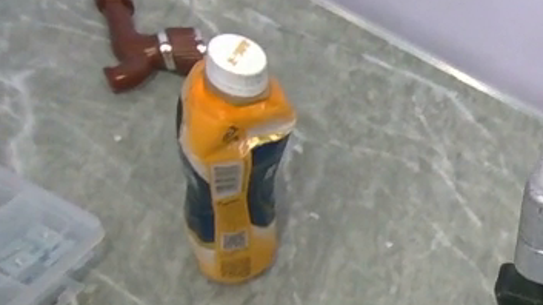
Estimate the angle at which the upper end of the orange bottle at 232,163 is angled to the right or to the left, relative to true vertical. to the left by 1 degree
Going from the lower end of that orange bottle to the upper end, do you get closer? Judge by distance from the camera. yes
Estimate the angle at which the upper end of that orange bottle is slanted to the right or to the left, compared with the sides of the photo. to the right by 1 degree
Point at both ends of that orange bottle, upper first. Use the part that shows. 235,35 and 229,282
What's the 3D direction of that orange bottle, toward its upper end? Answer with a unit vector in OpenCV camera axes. (0.10, -0.72, -0.69)
